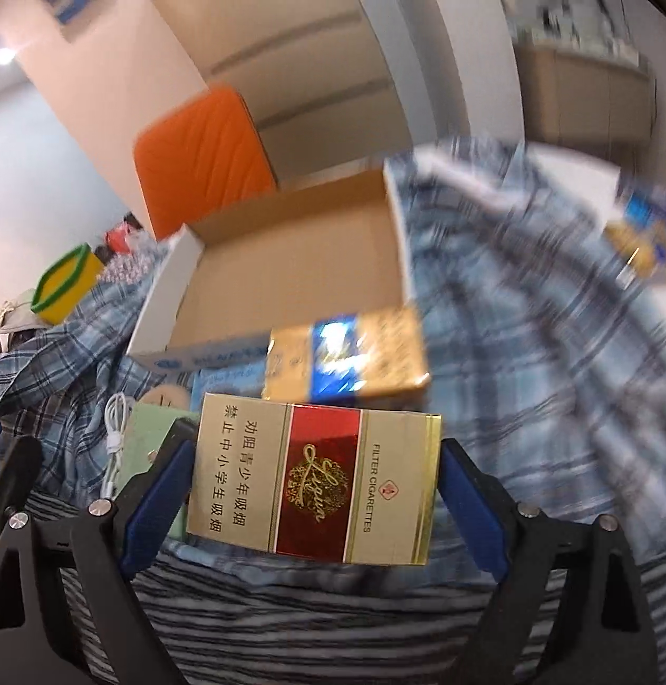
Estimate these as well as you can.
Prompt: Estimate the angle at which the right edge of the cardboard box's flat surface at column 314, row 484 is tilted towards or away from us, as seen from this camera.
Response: towards us by 5°

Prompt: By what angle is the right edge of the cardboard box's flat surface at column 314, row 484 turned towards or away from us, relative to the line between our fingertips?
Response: towards us by 6°

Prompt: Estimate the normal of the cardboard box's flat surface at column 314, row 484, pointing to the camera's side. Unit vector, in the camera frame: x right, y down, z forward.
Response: [-0.03, -0.34, -0.94]

